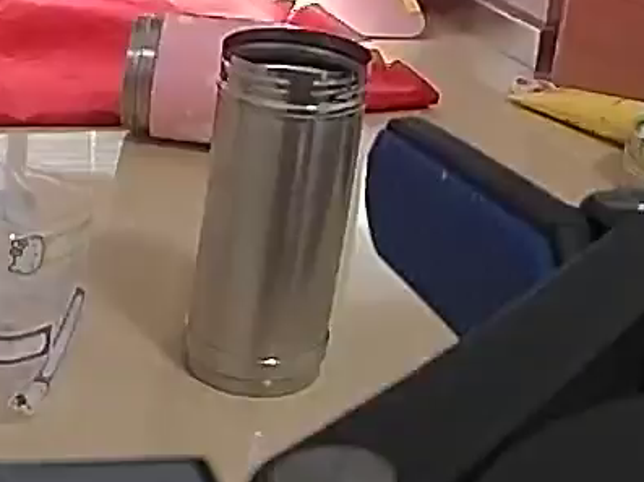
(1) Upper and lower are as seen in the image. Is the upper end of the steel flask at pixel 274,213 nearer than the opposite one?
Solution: Yes.
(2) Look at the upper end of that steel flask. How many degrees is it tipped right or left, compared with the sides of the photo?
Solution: 7° right.
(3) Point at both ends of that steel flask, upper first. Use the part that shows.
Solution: 295,27 and 248,397
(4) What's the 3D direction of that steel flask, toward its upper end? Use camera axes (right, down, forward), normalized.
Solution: x=0.11, y=-0.91, z=-0.40
